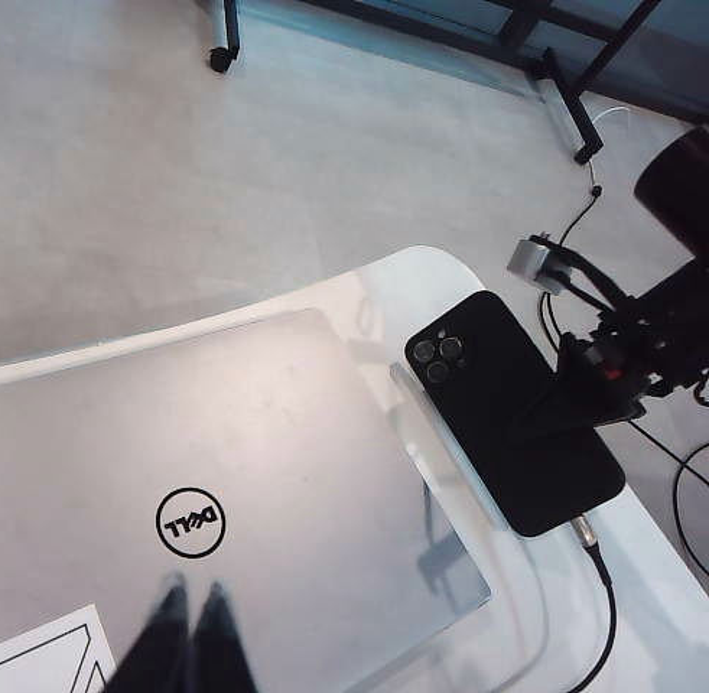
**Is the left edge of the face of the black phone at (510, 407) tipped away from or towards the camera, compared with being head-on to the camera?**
Away

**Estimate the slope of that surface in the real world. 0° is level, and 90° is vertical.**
66°

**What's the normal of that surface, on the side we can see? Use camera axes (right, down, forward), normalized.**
[-0.52, -0.04, -0.85]

